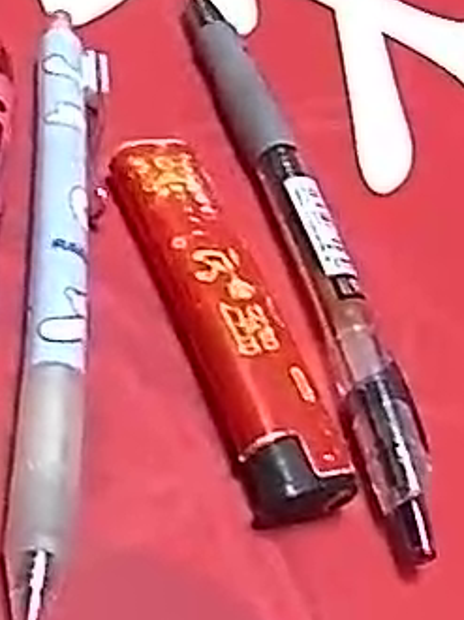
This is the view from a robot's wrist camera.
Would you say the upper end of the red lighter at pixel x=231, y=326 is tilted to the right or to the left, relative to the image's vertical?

Left

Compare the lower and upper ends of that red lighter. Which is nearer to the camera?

Lower

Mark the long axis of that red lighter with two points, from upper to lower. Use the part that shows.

x=133, y=140 and x=318, y=518

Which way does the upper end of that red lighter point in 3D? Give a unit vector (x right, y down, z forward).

(-0.42, -0.78, 0.47)

